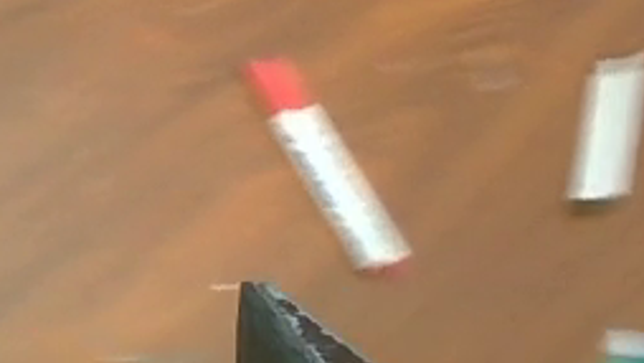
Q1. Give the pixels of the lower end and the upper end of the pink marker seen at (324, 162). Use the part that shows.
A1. (391, 270) and (259, 57)

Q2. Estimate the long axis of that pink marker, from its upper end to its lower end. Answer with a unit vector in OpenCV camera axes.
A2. (0.51, 0.86, 0.02)

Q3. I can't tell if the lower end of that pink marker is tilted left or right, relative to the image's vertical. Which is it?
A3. Right

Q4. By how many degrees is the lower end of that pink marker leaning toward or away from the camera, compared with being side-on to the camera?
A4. 0°

